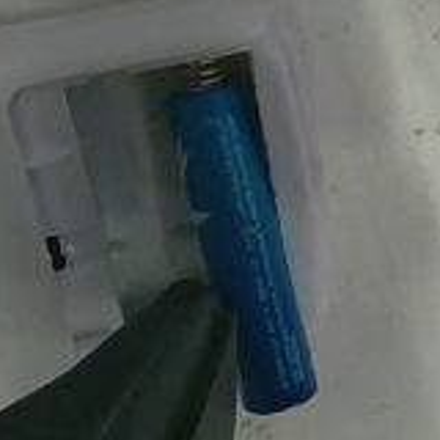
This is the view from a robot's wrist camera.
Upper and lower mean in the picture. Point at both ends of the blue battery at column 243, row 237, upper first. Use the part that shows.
column 196, row 68 and column 290, row 408
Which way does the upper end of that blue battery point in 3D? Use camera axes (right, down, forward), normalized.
(-0.26, -0.92, -0.28)
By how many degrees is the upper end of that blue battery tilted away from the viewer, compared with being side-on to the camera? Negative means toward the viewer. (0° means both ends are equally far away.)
-18
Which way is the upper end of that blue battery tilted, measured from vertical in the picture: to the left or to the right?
Left
